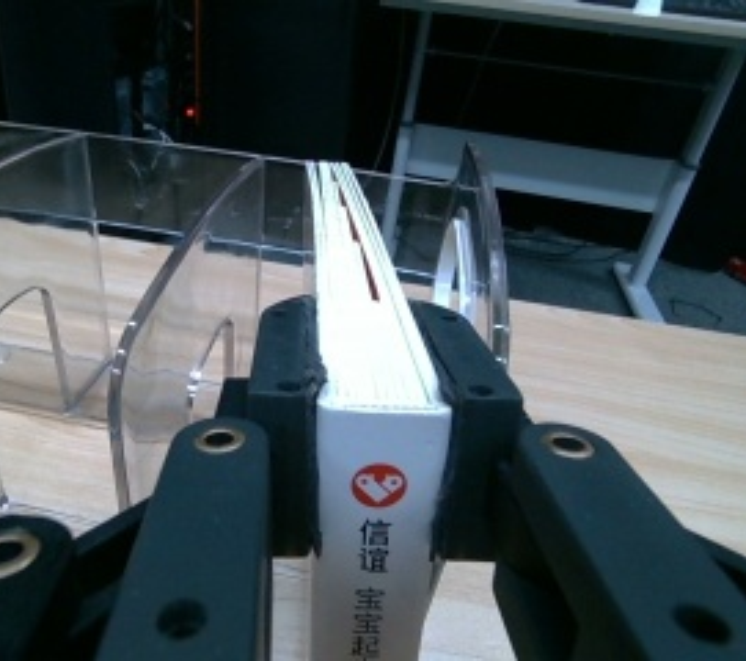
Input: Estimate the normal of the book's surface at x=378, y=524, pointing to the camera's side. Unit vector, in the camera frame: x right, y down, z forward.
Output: x=0.10, y=0.40, z=-0.91
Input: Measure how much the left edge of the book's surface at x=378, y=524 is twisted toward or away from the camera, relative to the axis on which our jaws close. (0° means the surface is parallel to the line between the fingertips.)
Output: 0 degrees
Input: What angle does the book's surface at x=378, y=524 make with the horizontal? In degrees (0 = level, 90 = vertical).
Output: 80 degrees
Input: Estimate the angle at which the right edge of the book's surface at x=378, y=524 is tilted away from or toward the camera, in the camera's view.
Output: Away from the camera by 7 degrees
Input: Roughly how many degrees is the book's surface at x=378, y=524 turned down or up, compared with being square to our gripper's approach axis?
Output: Down by 6 degrees
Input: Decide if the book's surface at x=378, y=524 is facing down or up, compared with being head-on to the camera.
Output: Down
